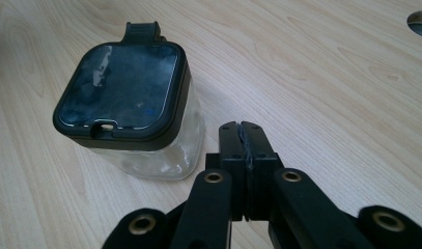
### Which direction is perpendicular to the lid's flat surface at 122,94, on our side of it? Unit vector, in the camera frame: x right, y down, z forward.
[-0.11, -0.47, -0.87]

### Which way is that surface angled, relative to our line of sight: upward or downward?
Upward

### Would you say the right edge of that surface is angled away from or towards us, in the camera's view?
Towards us

